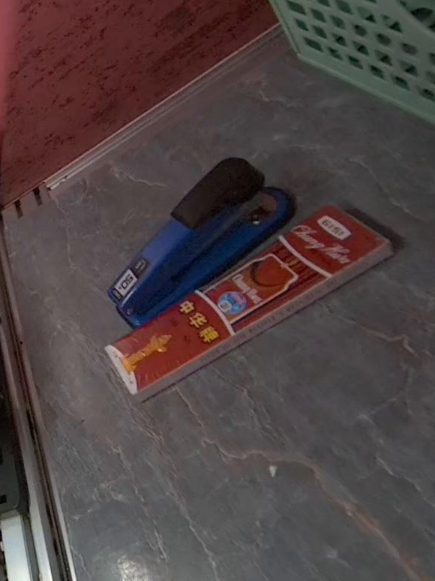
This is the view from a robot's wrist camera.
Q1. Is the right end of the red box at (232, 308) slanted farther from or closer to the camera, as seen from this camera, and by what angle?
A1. 2 degrees farther.

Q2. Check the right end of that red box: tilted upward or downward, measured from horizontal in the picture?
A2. Up.

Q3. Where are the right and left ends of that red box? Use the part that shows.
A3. (370, 224) and (119, 376)

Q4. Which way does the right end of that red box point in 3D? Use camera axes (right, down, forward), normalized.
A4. x=0.80, y=-0.59, z=0.04

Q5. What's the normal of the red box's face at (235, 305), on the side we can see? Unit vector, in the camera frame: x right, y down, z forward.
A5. x=-0.32, y=-0.47, z=-0.82

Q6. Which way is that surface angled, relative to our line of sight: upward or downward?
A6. Up.

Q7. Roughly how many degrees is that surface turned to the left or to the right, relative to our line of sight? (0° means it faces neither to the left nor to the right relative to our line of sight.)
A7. 20 degrees left.

